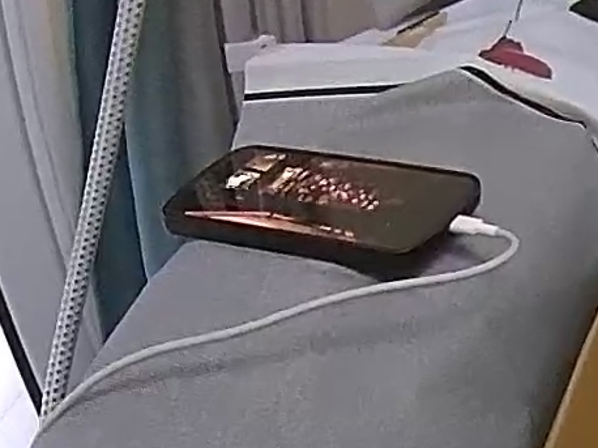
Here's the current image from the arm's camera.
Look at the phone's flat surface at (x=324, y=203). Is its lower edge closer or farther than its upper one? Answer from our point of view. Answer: Closer
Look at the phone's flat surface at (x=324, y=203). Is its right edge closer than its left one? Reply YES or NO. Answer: YES
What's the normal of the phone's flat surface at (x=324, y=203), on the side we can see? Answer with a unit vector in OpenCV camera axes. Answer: x=-0.18, y=-0.86, z=-0.47
